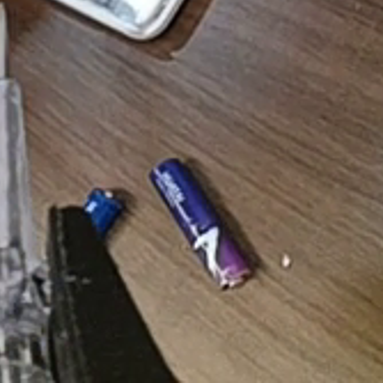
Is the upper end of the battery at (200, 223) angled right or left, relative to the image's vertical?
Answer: left
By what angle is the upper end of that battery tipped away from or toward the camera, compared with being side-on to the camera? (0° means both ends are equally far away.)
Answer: 17 deg away
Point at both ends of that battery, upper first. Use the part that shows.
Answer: (161, 162) and (240, 284)
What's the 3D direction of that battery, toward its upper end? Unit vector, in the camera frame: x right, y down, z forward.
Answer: [-0.52, -0.79, 0.32]
